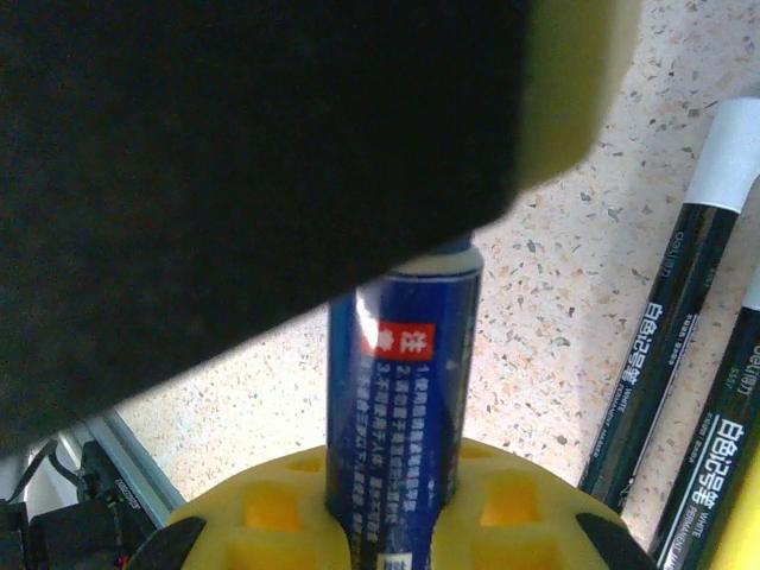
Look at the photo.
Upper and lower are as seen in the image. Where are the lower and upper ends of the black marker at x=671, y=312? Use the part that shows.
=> x=596, y=501 and x=755, y=99
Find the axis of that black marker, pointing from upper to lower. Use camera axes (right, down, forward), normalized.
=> [-0.26, 0.95, 0.18]
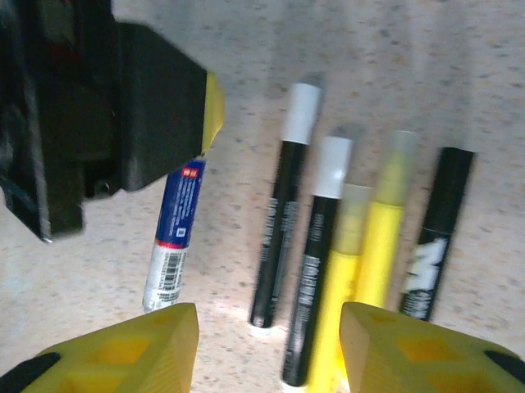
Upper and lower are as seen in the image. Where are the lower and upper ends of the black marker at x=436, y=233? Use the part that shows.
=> x=413, y=317 and x=459, y=148
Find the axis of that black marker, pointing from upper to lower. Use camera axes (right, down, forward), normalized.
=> [-0.22, 0.97, 0.07]
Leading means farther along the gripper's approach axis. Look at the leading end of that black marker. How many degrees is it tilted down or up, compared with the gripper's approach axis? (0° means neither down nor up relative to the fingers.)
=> 69 degrees up
